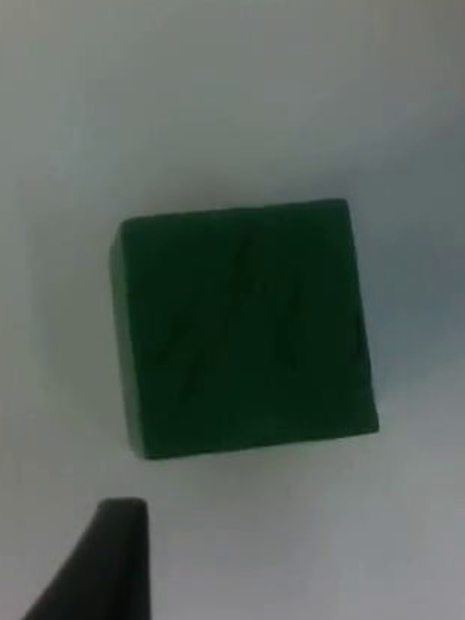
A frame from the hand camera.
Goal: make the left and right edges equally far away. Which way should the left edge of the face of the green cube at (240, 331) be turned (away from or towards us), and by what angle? turn it 8 degrees away from us
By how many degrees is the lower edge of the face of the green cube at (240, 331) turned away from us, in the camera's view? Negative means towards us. -5
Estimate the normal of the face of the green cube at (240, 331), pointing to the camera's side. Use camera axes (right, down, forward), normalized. [0.13, -0.11, -0.99]
